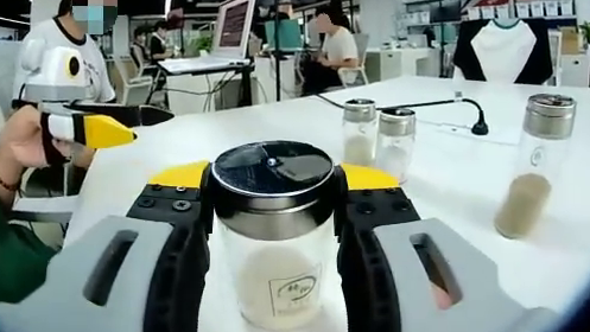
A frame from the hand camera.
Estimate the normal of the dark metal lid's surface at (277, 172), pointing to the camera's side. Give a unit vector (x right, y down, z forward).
(0.00, -0.86, -0.50)

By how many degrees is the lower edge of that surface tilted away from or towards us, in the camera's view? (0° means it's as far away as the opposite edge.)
58 deg towards

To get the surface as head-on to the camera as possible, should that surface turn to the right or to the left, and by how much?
turn it 2 deg right

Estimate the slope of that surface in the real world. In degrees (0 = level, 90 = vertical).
3 deg

